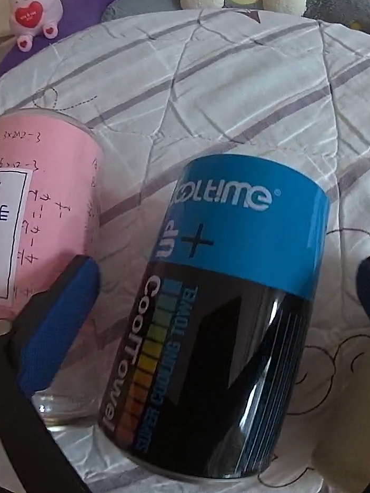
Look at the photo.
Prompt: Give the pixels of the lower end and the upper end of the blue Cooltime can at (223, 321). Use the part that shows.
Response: (185, 479) and (257, 157)

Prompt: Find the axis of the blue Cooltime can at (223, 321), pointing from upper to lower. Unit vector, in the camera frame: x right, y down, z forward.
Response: x=-0.25, y=0.94, z=-0.22

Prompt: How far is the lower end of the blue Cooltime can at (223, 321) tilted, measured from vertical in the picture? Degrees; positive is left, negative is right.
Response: 13

